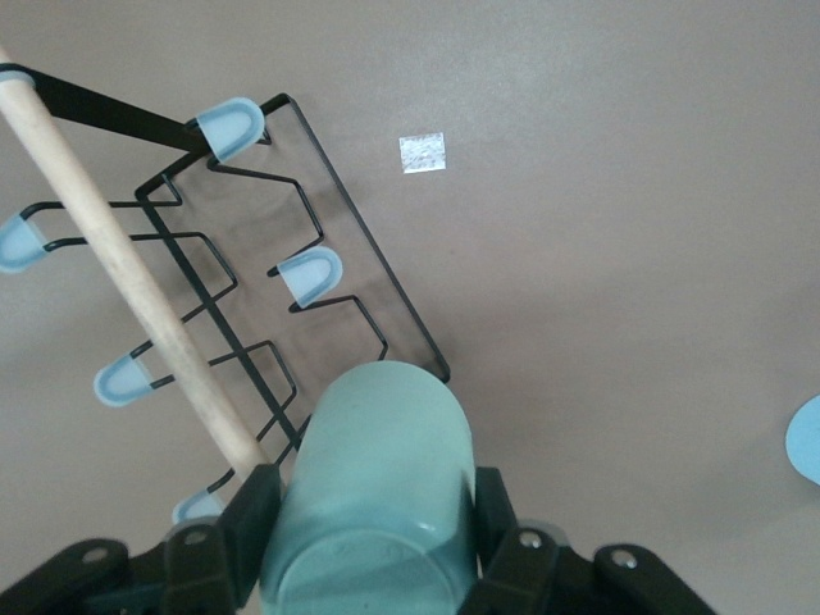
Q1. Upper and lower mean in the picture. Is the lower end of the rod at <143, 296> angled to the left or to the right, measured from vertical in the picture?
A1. right

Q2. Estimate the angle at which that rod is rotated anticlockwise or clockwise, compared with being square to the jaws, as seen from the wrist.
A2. 29 deg anticlockwise

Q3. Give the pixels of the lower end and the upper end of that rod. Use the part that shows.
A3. <256, 470> and <0, 76>

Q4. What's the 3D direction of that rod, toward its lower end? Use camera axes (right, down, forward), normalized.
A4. [0.50, 0.86, 0.10]

